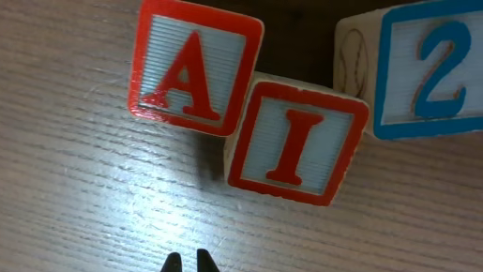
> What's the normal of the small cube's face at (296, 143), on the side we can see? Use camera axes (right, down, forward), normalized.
x=0.06, y=0.27, z=-0.96
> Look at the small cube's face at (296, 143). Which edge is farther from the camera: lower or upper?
The lower edge.
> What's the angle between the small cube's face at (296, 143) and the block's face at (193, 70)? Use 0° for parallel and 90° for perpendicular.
1°.
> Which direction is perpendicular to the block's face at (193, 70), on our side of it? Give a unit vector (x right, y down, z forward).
x=0.06, y=0.26, z=-0.96
